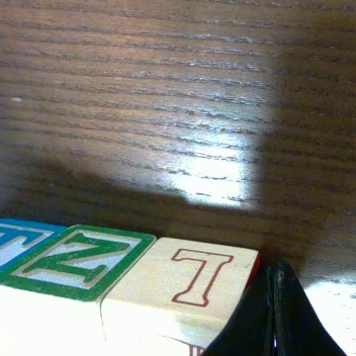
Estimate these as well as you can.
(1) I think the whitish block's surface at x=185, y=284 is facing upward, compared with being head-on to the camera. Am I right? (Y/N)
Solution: Y
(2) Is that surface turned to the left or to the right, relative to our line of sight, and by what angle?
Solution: 7° to the left.
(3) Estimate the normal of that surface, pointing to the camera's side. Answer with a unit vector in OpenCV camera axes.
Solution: (-0.06, -0.90, -0.42)
